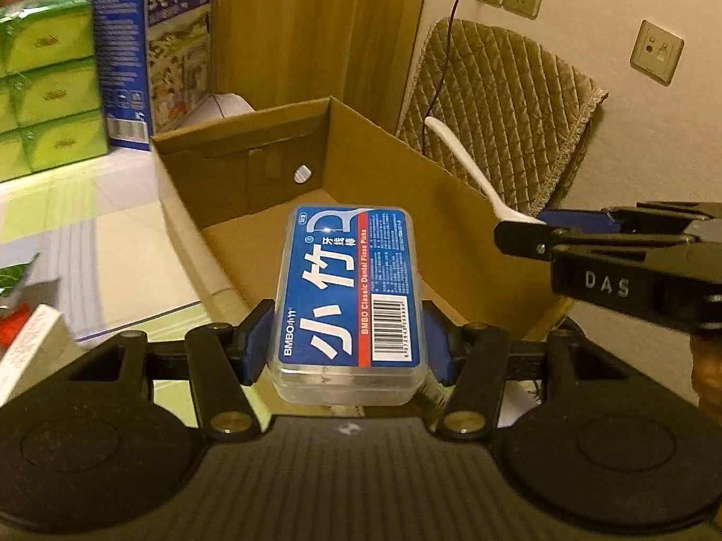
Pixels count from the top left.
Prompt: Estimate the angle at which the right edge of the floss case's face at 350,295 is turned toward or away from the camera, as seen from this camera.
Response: Away from the camera by 3°

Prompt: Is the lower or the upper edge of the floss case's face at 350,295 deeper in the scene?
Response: The upper edge

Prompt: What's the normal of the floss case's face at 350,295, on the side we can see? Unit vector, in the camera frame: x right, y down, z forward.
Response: x=0.07, y=-0.59, z=-0.80

